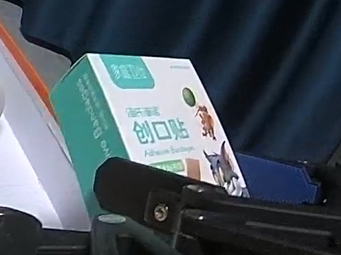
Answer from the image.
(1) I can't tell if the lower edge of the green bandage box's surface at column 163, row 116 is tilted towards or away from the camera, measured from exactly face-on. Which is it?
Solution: Towards the camera
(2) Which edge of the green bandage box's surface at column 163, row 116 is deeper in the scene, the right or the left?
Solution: The right edge
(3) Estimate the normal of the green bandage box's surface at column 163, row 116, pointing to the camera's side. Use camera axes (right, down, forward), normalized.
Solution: (0.64, -0.51, -0.58)
